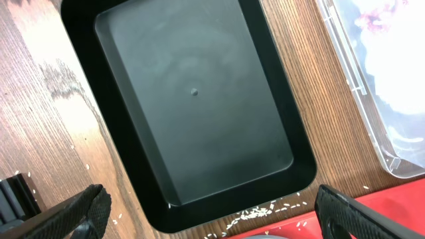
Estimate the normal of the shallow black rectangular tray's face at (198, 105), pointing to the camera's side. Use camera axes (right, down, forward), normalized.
(-0.05, 0.10, -0.99)
